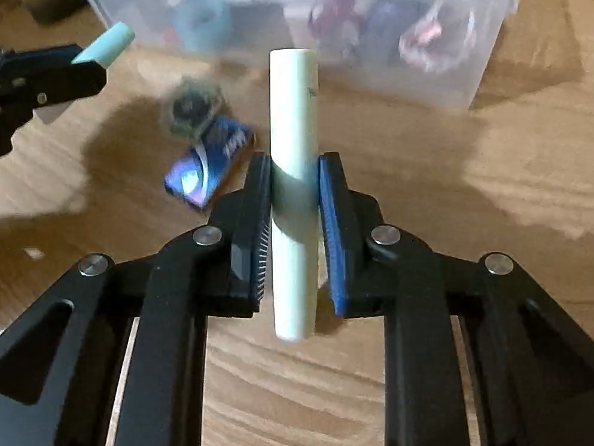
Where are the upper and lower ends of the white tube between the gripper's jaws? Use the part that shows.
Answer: (295, 48) and (293, 341)
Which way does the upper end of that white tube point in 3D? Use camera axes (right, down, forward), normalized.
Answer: x=0.01, y=-0.92, z=-0.39
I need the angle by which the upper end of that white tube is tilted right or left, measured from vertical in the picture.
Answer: 0°
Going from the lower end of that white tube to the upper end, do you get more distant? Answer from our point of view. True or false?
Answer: False
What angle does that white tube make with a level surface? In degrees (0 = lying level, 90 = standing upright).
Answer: 43°
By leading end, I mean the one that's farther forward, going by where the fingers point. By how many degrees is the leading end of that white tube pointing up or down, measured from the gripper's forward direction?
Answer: Up by 75°
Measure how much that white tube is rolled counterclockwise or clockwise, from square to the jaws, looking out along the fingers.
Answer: 0°
